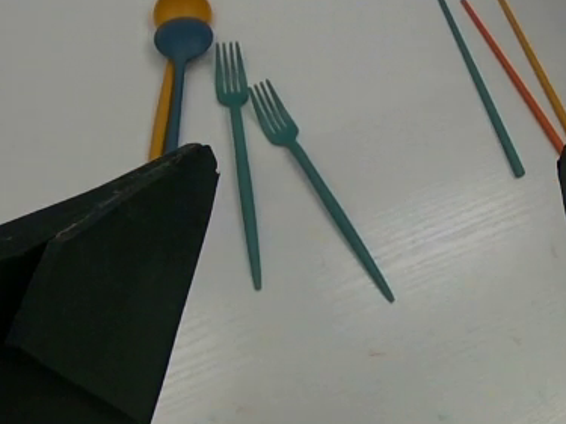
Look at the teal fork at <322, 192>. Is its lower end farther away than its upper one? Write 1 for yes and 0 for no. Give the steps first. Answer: Ends: lower <393, 300>; upper <254, 86>
Axis, upper to lower (right, down, forward): [0.51, 0.82, -0.24]
Result: 0
